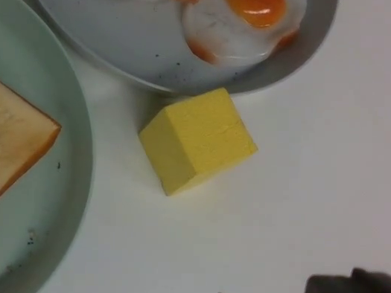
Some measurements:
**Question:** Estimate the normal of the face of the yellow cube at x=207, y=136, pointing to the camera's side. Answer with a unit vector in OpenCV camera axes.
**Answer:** x=0.42, y=-0.32, z=-0.85

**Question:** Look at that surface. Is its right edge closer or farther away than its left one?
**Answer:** Farther away

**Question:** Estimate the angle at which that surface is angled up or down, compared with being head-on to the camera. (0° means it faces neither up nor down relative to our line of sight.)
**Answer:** Up by 22°

